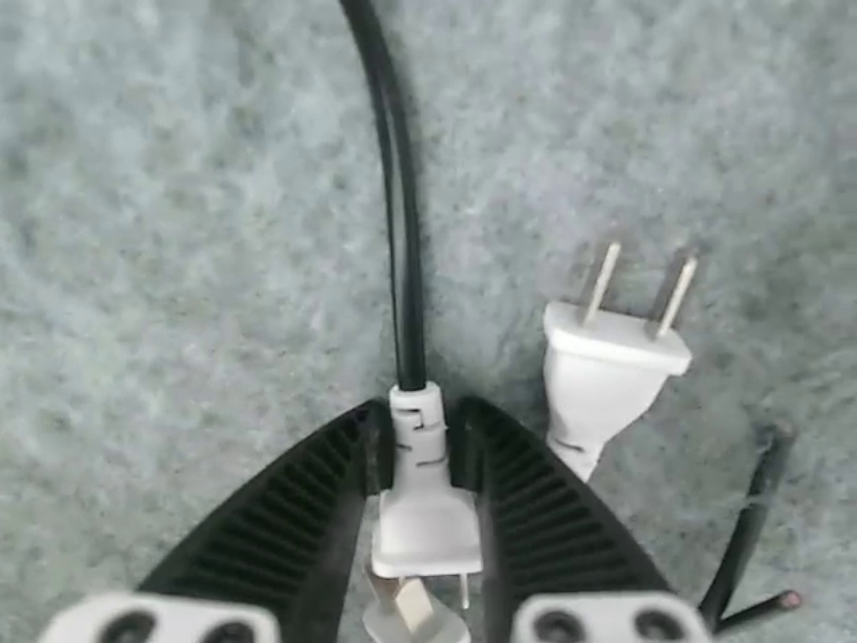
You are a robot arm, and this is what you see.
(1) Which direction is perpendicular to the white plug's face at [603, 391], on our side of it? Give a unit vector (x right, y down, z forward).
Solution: (-0.03, 0.47, -0.88)
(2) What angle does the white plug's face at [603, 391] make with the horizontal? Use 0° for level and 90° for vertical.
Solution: 5°.
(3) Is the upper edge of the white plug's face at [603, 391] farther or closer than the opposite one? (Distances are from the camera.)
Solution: Closer.
